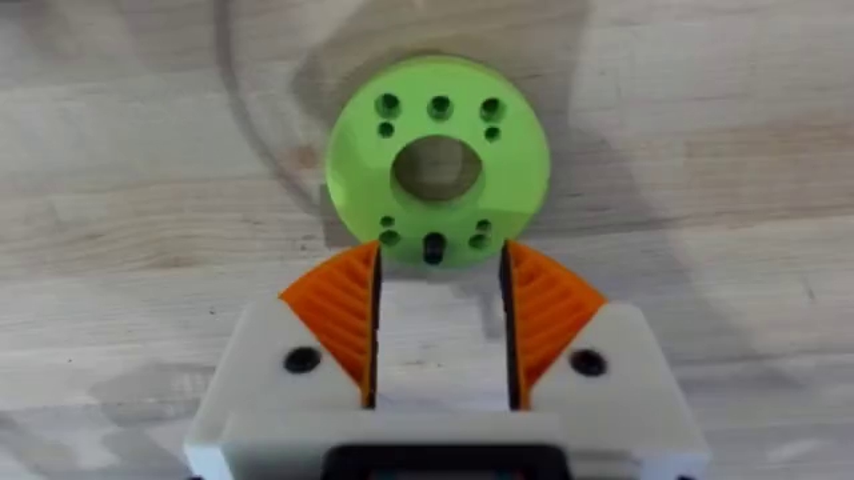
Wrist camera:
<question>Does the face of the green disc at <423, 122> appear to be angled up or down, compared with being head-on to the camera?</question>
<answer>Down.</answer>
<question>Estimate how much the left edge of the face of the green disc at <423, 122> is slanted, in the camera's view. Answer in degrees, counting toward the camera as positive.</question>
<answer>-2</answer>
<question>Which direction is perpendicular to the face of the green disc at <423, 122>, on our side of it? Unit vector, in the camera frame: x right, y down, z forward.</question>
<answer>x=-0.02, y=0.51, z=-0.86</answer>
